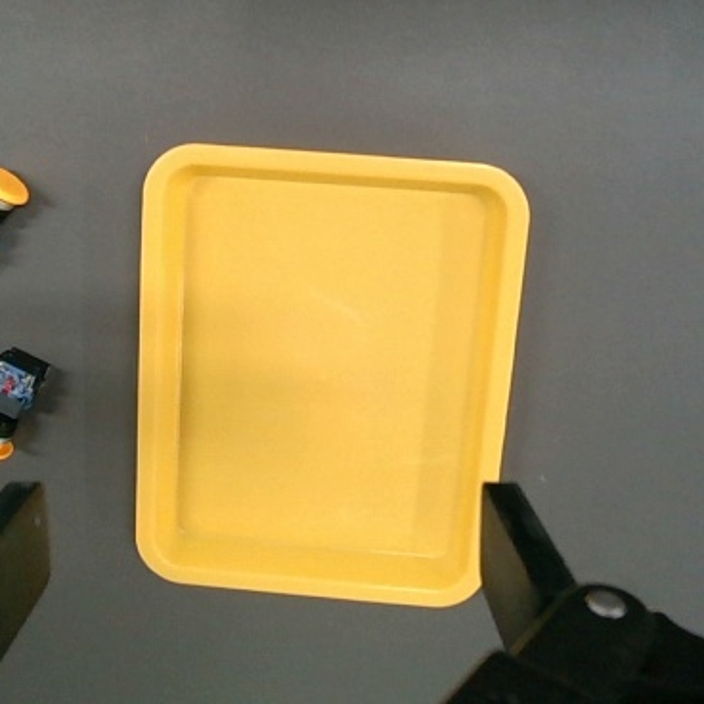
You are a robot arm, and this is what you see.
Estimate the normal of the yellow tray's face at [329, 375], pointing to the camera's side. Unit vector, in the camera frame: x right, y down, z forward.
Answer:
x=0.01, y=0.30, z=-0.95
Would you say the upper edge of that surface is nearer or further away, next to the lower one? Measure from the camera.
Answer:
nearer
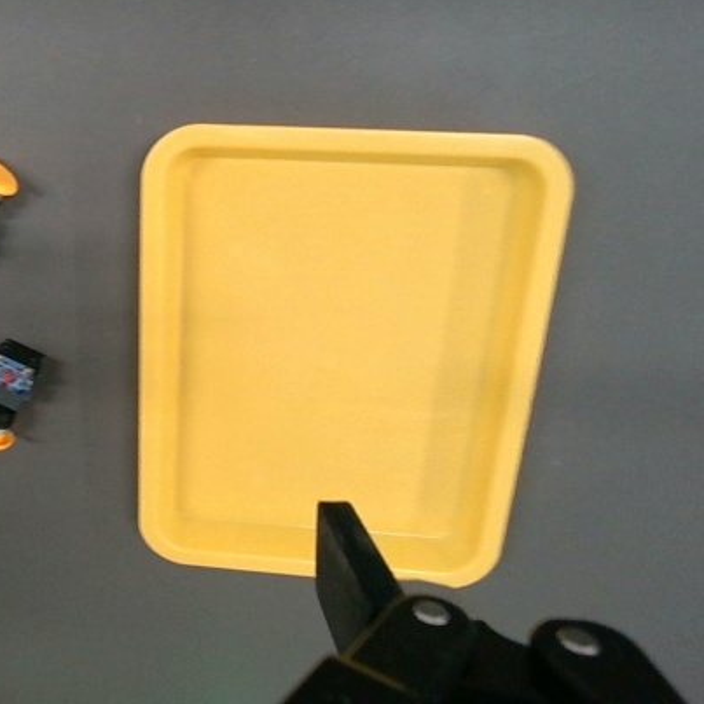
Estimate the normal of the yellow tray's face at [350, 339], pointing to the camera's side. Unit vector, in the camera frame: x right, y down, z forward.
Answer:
x=0.15, y=0.38, z=-0.92
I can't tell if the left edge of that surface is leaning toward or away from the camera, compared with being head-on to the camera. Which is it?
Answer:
toward
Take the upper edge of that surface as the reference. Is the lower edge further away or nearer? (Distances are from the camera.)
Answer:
further away
